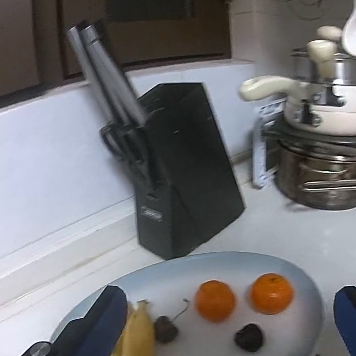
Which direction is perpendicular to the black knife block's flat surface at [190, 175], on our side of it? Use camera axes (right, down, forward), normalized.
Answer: (0.67, 0.23, -0.71)
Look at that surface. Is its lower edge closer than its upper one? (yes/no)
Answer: no
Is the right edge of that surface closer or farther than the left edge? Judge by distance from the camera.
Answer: farther
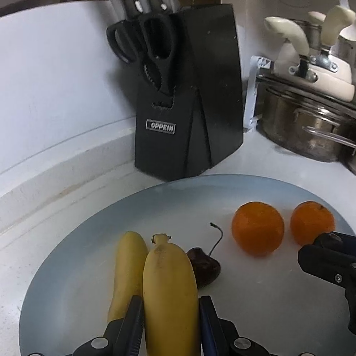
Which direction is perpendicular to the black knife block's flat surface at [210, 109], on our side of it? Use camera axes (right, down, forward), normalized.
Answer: (0.77, 0.36, -0.52)
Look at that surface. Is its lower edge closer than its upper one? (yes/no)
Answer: no
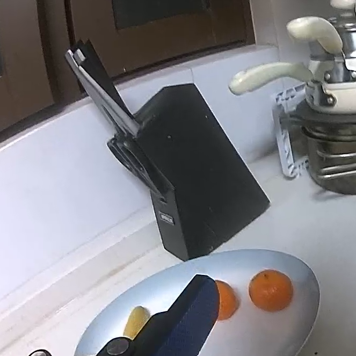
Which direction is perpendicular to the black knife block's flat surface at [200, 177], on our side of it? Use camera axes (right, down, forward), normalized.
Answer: (0.48, 0.18, -0.86)
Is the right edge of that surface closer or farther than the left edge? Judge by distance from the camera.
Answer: farther
